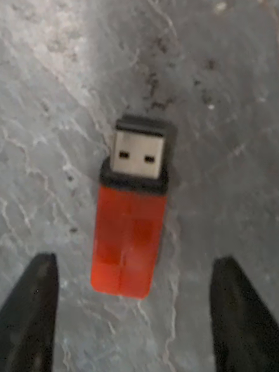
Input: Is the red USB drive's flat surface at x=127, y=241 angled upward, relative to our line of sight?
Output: No.
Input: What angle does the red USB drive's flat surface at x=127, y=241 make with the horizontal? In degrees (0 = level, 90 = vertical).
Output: 2°.
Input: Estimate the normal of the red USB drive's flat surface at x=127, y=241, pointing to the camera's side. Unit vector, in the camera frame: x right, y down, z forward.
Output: (-0.06, 0.70, -0.71)
